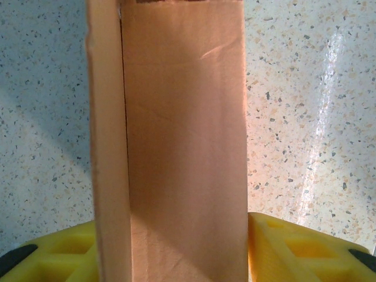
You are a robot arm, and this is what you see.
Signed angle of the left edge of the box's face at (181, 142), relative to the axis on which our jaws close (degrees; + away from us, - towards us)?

-1

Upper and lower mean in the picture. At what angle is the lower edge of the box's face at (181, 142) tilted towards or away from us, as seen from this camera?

away by 3°

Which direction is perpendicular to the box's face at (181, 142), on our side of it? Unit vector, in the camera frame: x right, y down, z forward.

x=0.00, y=0.05, z=-1.00

